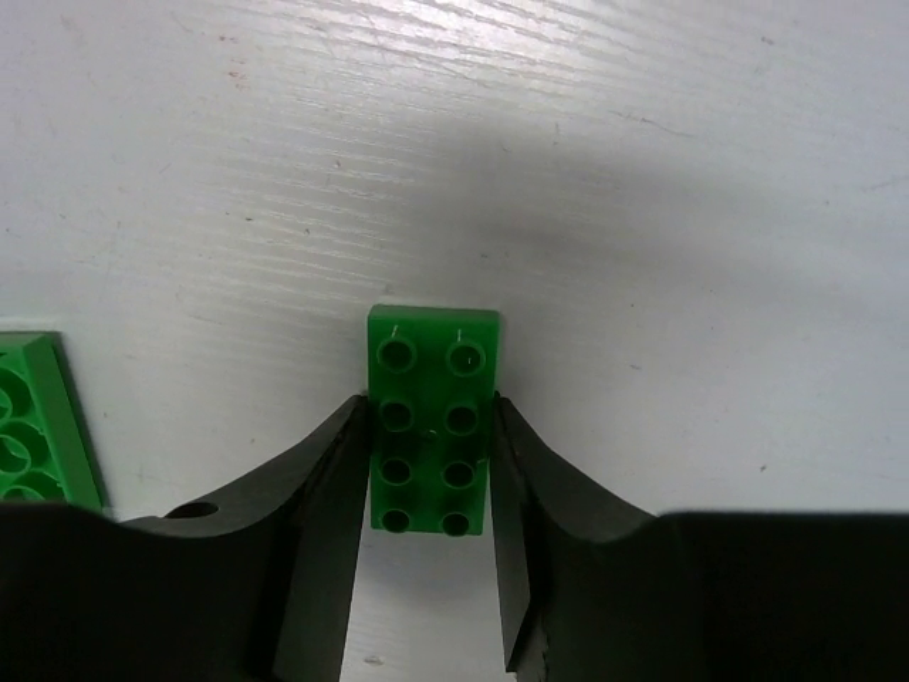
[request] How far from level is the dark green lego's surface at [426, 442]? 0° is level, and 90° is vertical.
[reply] 2 degrees
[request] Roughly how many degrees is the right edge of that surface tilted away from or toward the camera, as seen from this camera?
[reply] toward the camera by 4 degrees
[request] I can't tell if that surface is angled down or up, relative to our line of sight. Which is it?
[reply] down
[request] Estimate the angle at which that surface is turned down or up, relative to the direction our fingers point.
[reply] up by 30 degrees
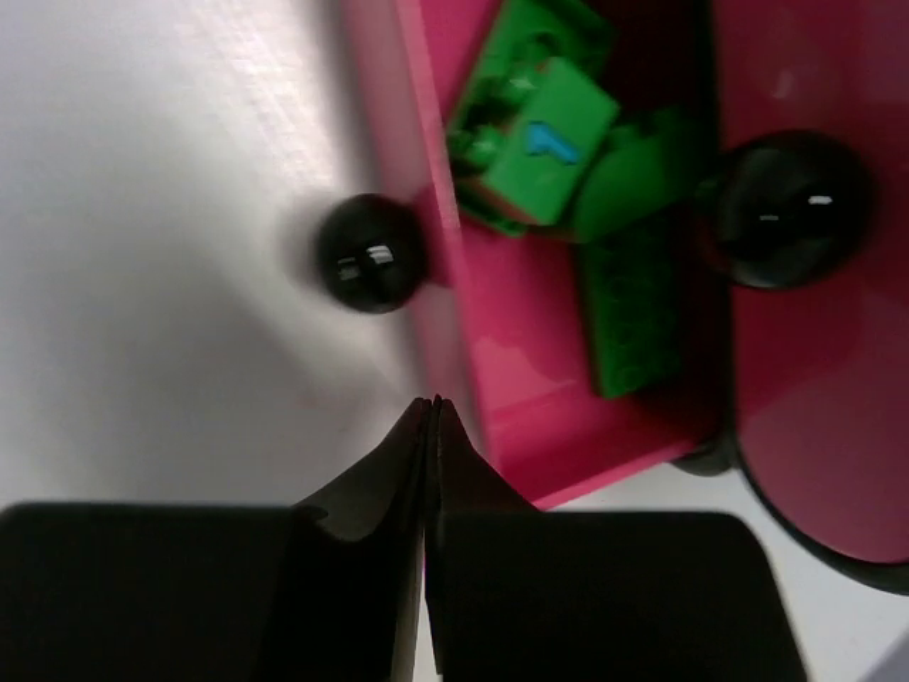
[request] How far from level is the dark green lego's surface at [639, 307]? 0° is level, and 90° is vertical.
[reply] 8 degrees
